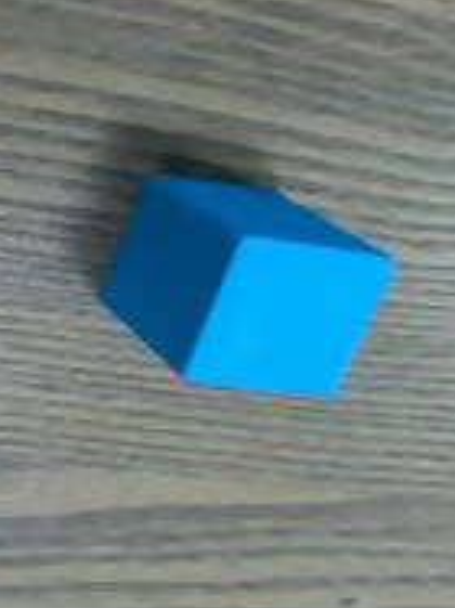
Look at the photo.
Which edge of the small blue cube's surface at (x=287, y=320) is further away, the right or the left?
The right edge.
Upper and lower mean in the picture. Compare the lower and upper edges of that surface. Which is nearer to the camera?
The upper edge.
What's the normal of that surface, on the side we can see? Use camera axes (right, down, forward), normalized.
[0.50, 0.43, -0.75]
